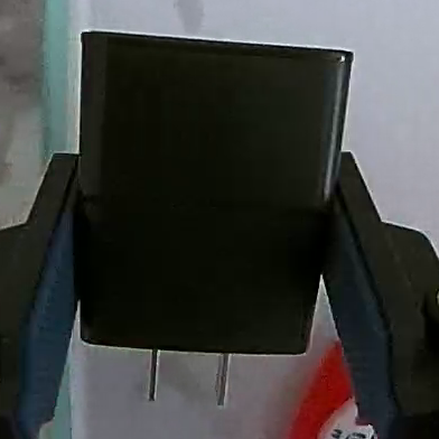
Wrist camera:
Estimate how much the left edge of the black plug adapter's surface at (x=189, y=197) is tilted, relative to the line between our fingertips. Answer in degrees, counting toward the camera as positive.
-1

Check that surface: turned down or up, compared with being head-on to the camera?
down

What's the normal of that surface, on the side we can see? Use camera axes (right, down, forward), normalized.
[0.03, 0.35, -0.93]

